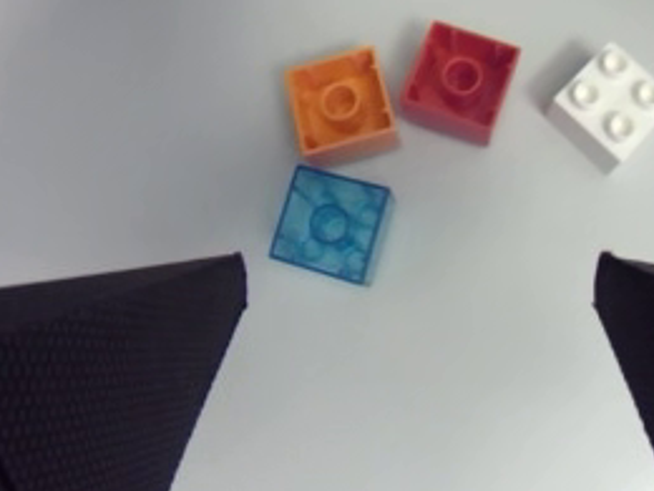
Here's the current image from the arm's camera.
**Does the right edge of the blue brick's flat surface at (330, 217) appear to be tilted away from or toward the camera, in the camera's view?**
toward

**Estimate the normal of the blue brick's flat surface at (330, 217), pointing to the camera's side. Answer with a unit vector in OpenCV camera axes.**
x=-0.19, y=-0.05, z=-0.98

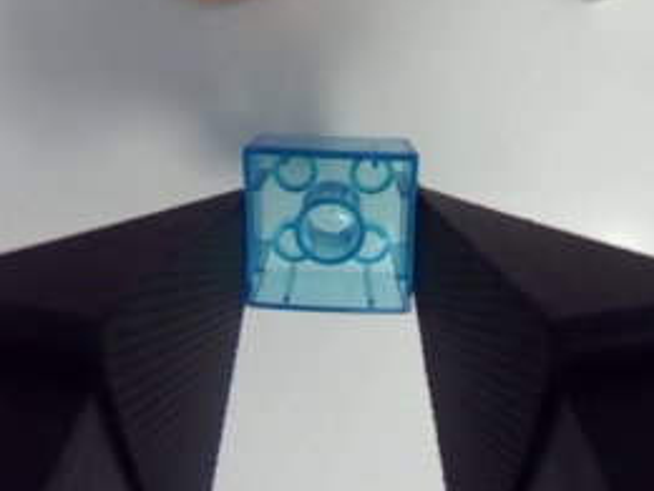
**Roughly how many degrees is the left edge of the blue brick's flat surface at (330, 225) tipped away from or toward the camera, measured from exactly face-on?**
away by 3 deg

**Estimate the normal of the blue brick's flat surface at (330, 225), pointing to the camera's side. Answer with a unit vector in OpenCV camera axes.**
x=-0.06, y=0.30, z=-0.95

